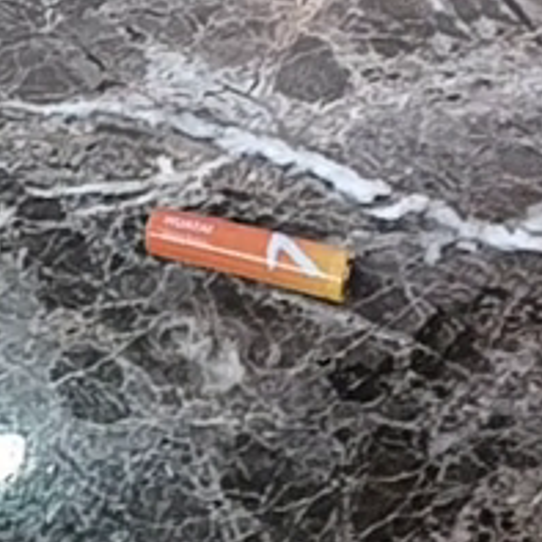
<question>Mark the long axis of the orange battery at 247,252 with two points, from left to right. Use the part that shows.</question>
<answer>146,226 and 346,279</answer>
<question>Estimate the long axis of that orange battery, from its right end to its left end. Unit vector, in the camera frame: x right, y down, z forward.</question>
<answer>x=-0.94, y=-0.24, z=0.24</answer>
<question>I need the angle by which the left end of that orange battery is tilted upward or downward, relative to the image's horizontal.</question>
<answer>Up by 15°.</answer>
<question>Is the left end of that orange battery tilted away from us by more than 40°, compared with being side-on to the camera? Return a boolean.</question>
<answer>False</answer>
